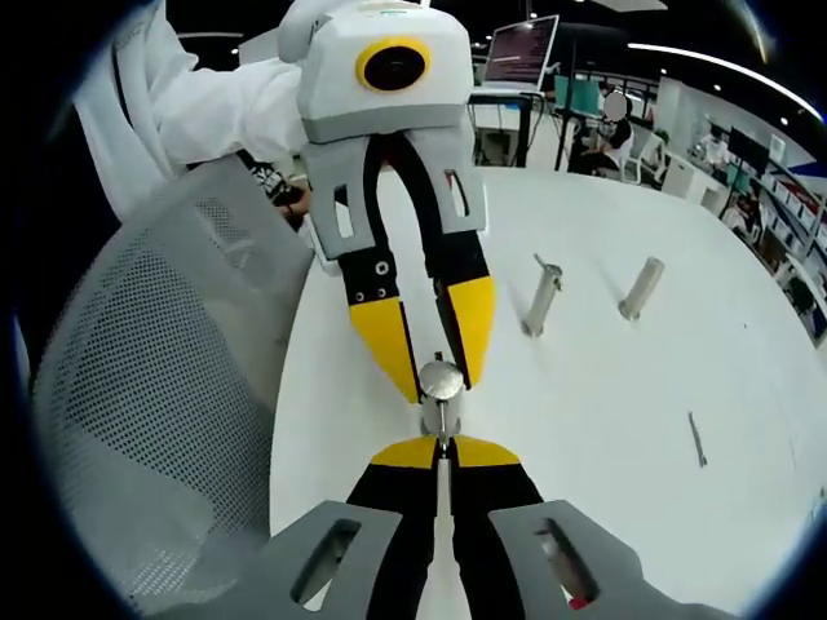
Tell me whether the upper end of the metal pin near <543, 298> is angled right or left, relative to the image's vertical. Right
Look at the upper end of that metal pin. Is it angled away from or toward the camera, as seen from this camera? Toward
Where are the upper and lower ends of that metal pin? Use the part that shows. <556, 261> and <529, 335>
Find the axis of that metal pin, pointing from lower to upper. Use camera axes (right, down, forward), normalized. x=-0.05, y=-0.69, z=-0.72
